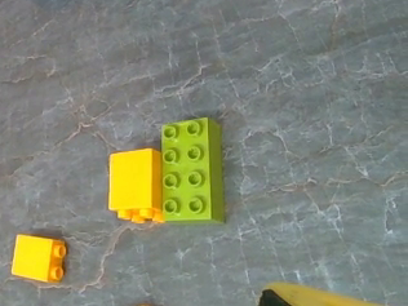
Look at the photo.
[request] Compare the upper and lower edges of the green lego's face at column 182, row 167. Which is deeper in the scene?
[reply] upper
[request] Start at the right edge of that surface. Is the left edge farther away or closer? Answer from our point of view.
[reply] farther away
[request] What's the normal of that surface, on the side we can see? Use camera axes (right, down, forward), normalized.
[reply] [-0.41, -0.25, -0.88]
